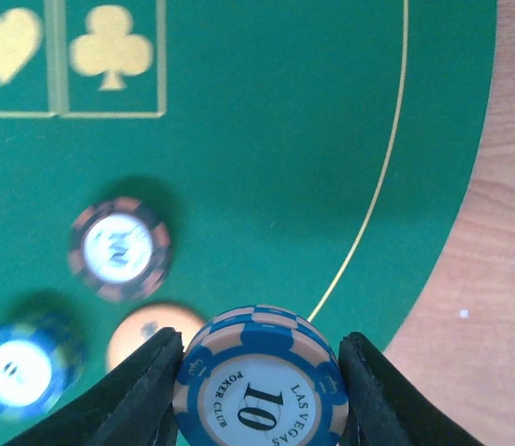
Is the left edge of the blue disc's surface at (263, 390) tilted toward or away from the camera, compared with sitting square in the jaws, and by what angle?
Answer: Away by 2°
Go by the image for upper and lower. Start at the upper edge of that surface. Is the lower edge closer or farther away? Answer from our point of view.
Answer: Farther away
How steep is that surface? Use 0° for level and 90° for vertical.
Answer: 3°
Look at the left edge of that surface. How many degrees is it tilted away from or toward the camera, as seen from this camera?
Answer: Away by 2°
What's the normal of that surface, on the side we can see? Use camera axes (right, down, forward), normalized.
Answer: x=-0.05, y=0.15, z=-0.99
